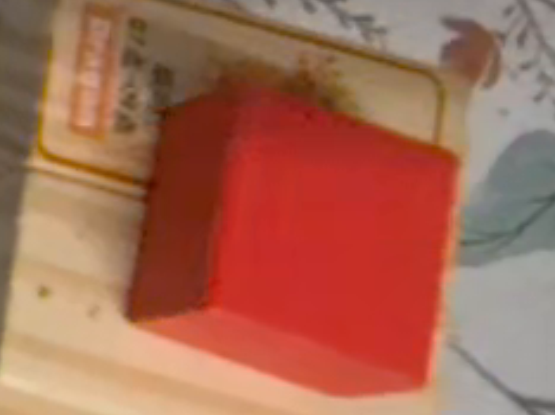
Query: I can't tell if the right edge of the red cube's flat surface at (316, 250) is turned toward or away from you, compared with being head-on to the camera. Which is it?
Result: away from me
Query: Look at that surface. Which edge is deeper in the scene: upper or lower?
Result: the upper edge
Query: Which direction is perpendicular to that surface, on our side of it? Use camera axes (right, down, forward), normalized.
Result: (0.61, -0.16, -0.77)
